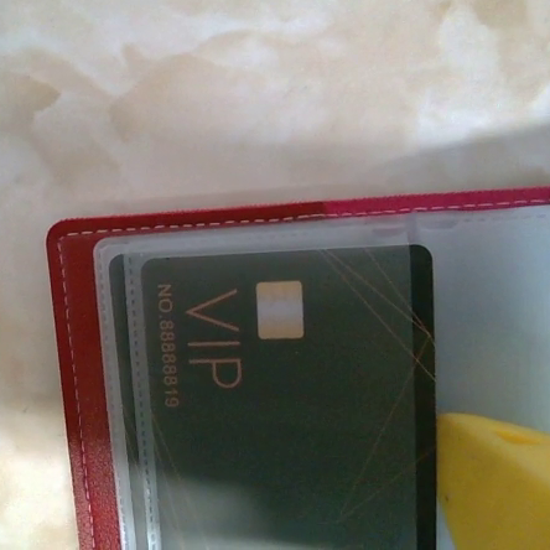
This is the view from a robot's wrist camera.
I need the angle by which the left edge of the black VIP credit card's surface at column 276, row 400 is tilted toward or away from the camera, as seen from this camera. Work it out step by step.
Normal (right, down, forward): [0.07, 0.14, -0.99]
Result: 4 degrees toward

